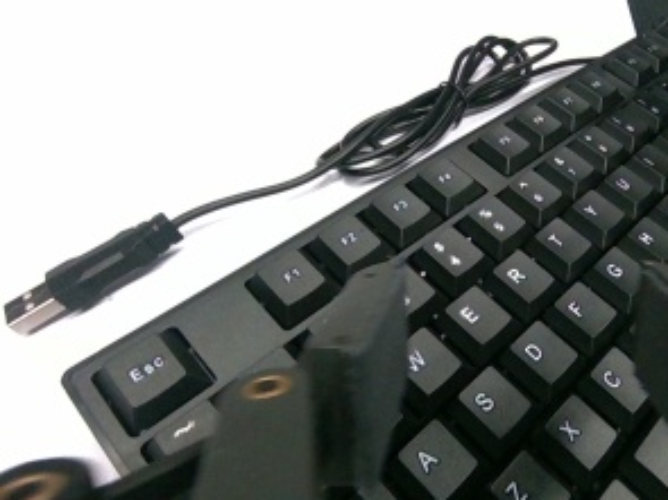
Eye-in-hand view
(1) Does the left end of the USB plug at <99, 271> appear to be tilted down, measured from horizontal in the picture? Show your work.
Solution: Ends: left <9, 326>; right <173, 224>
Result: yep
